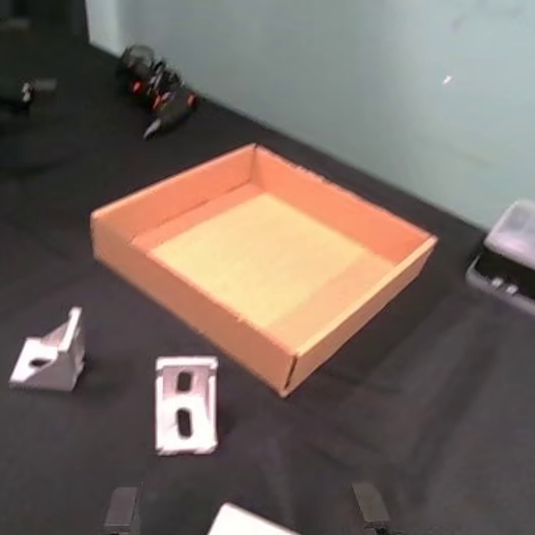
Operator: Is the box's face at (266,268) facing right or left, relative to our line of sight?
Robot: Right
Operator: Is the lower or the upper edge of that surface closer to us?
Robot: The lower edge
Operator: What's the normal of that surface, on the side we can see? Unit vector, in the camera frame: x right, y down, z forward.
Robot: [0.19, -0.77, -0.60]
